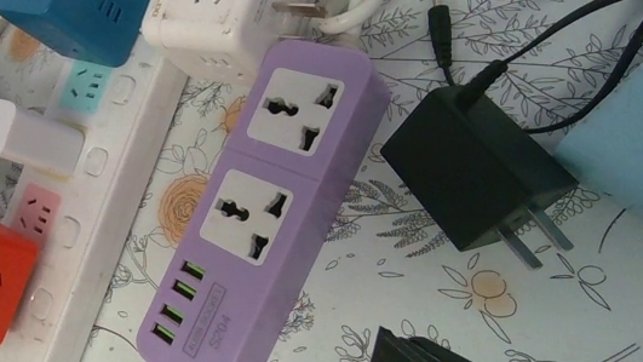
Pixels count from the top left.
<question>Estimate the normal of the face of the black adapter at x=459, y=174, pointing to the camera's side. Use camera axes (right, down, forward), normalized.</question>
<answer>x=-0.69, y=0.09, z=-0.71</answer>
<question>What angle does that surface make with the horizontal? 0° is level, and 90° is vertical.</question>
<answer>33 deg</answer>
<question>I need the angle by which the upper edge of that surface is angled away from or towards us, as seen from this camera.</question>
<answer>6 deg towards</answer>
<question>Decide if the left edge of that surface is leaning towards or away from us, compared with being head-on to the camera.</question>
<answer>Away</answer>
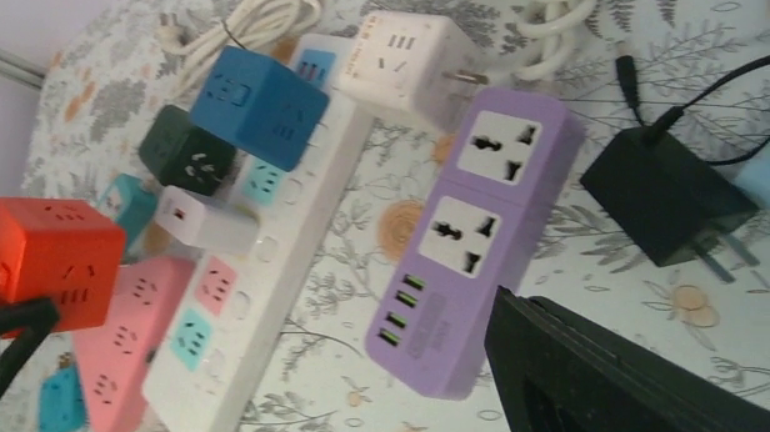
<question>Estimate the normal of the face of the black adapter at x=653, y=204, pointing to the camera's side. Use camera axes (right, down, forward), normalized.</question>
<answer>x=-0.83, y=0.11, z=-0.54</answer>
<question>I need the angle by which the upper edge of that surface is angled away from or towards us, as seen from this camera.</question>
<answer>8 deg towards</answer>
